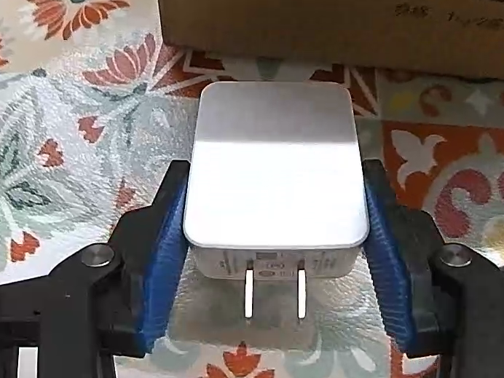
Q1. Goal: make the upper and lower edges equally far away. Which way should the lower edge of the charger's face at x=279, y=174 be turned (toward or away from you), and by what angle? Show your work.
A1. Normal (right, down, forward): (0.01, -0.36, -0.93)
Result: turn it 23° away from me

